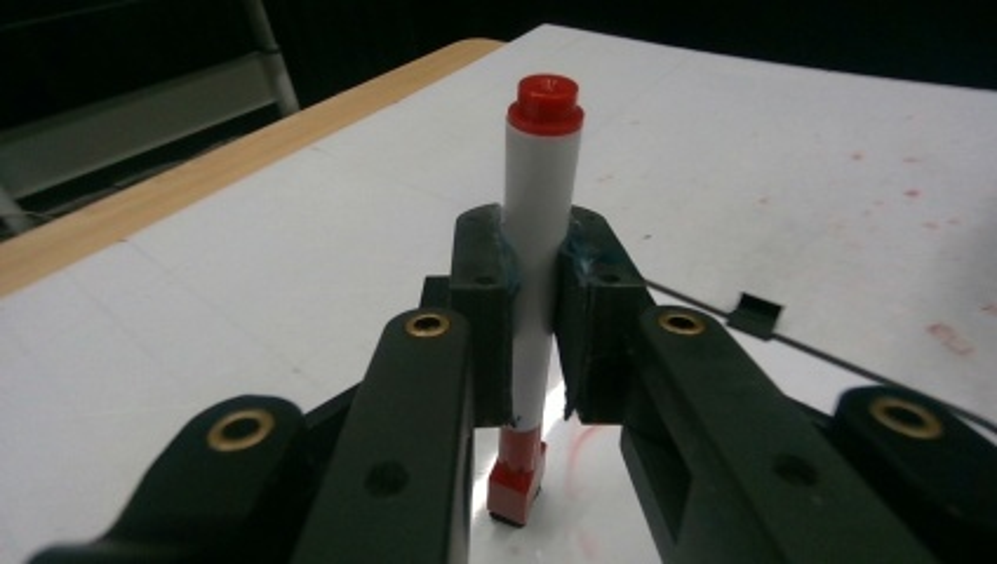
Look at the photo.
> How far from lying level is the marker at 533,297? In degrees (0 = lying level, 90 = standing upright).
76°
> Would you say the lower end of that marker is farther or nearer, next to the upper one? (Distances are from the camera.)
farther
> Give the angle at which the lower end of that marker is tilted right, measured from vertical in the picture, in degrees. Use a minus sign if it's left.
-4
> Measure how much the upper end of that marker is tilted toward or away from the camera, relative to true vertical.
13° away
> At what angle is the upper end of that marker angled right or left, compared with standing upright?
5° right
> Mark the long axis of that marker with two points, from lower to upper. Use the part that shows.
518,524 and 548,75
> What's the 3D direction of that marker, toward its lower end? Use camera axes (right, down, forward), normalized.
[-0.02, 0.87, 0.49]
